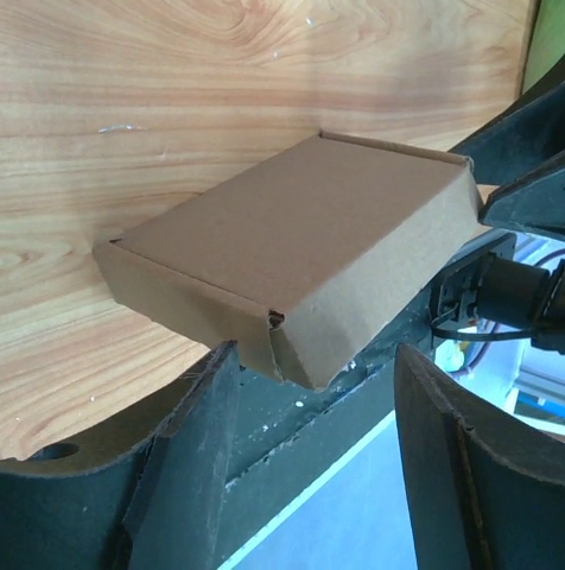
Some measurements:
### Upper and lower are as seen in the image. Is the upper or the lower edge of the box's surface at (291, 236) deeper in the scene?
Upper.

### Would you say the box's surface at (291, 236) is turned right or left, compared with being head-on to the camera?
Left.

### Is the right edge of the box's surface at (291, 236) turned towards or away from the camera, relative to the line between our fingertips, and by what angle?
Towards by 5°.

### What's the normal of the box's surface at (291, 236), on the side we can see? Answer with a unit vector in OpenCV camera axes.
x=-0.12, y=-0.82, z=-0.56

